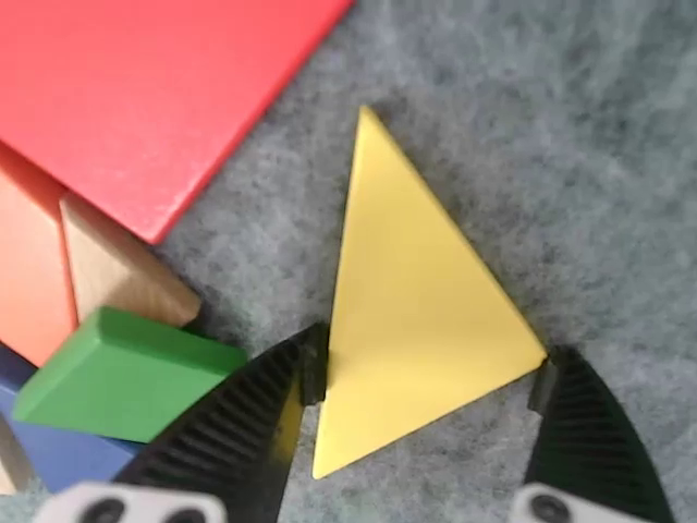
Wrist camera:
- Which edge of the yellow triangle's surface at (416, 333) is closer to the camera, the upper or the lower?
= Upper.
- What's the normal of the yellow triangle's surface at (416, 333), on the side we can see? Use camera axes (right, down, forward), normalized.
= x=-0.03, y=0.51, z=-0.86
